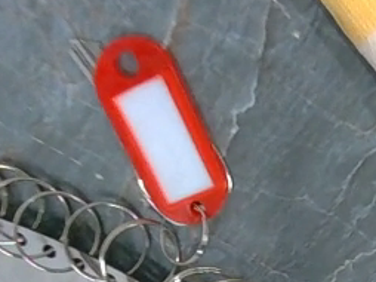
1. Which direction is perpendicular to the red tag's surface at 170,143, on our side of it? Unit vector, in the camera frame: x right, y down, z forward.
(-0.31, 0.21, -0.93)
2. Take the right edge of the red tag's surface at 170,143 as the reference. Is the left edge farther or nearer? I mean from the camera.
farther
